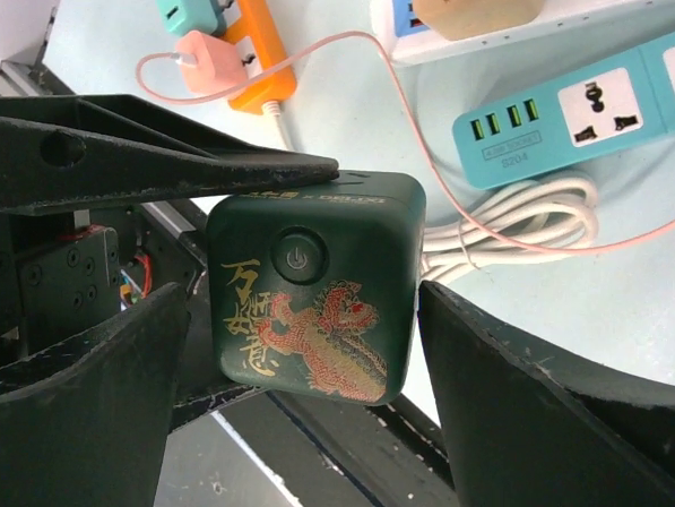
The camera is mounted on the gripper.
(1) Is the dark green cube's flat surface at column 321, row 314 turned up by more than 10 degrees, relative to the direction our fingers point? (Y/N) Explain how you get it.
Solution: Normal (right, down, forward): x=-0.22, y=0.30, z=-0.93
Fingers: x=-0.04, y=-0.79, z=0.61
Result: Y
